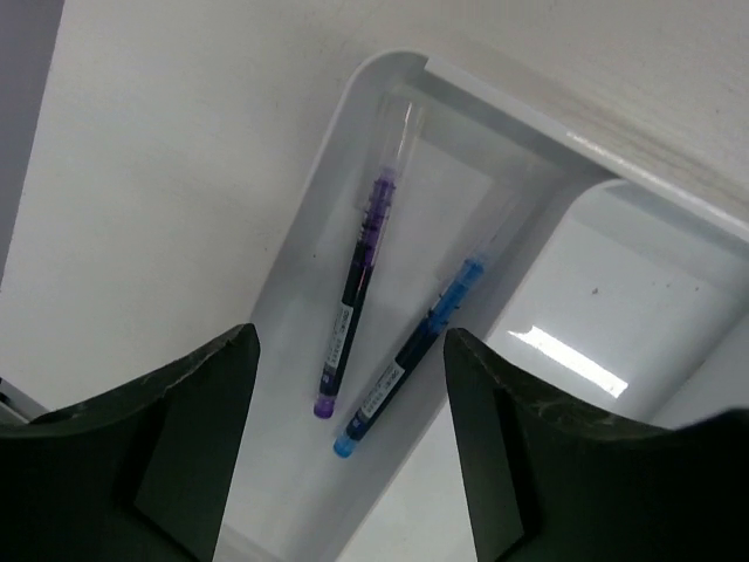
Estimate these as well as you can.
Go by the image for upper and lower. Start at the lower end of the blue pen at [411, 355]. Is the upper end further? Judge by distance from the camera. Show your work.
Ends: upper [482, 257]; lower [337, 455]
Axis, lower to upper (right, down, forward): x=0.51, y=-0.79, z=-0.34
Result: Nope
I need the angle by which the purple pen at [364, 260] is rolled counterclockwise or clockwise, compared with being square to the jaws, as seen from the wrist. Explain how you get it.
Ends: upper [408, 98]; lower [320, 417]
Axis, lower to upper (right, down, forward): x=0.26, y=-0.93, z=-0.25
Fingers: x=0.00, y=-0.77, z=0.64
Result: 18° CW
